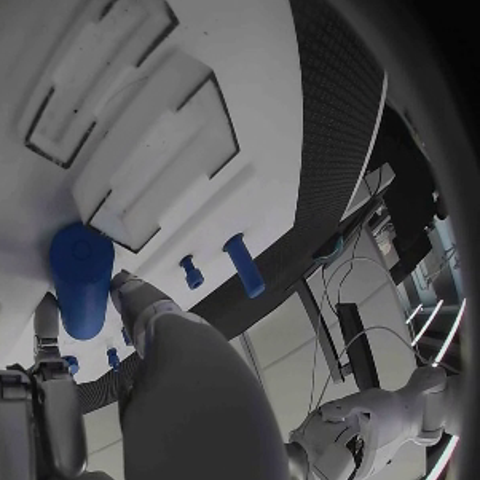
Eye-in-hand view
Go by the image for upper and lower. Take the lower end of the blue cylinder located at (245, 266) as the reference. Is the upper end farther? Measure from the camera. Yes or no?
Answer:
Yes
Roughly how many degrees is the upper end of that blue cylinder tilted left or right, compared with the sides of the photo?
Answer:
Left by 26 degrees
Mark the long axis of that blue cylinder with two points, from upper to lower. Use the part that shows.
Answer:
(231, 239) and (258, 294)
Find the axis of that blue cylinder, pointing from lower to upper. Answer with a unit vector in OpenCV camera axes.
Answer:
[-0.52, -0.76, 0.39]
